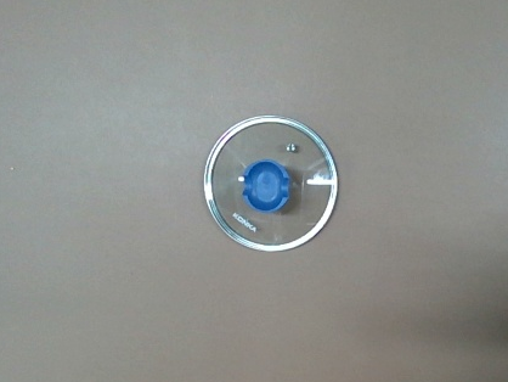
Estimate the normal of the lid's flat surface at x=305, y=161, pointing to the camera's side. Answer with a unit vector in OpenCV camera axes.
x=-0.15, y=0.02, z=-0.99
